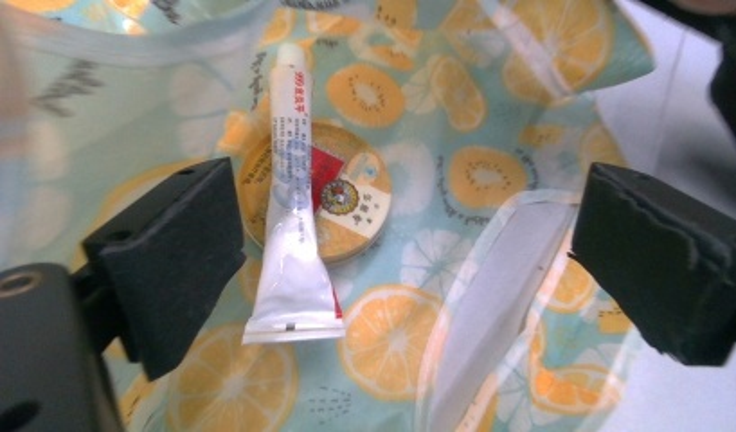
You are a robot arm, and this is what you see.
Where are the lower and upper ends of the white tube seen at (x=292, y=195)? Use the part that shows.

(x=296, y=340) and (x=288, y=44)

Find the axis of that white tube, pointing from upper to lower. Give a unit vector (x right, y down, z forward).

(0.09, 0.94, -0.34)

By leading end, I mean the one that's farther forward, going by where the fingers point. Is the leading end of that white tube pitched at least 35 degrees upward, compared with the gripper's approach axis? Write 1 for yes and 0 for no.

1

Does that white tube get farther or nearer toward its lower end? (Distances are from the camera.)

nearer

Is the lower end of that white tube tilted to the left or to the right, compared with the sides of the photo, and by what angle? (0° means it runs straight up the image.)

to the right by 2 degrees

